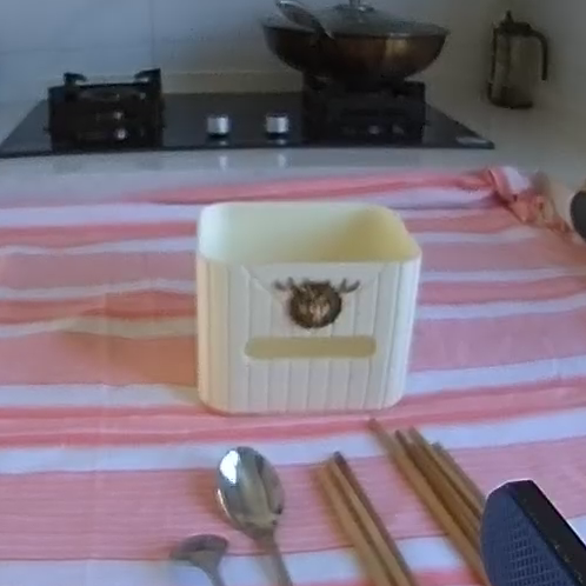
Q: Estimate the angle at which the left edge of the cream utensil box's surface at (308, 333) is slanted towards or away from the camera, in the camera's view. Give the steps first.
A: Normal (right, down, forward): (0.10, 0.44, -0.89)
Result: 8 degrees towards the camera
